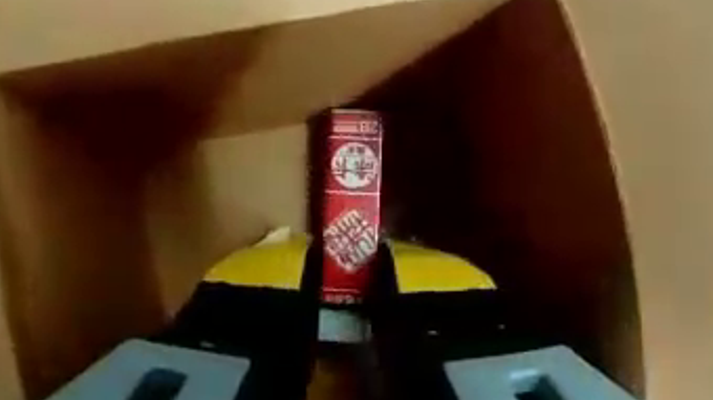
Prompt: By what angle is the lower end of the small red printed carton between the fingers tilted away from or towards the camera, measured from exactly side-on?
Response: Away from the camera by 2°

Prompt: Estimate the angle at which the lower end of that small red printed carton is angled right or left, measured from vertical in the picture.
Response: Left by 3°

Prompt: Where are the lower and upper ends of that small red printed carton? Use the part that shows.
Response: (344,305) and (354,109)

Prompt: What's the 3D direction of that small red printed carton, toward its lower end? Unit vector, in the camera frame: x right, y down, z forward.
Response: [-0.05, 1.00, 0.01]

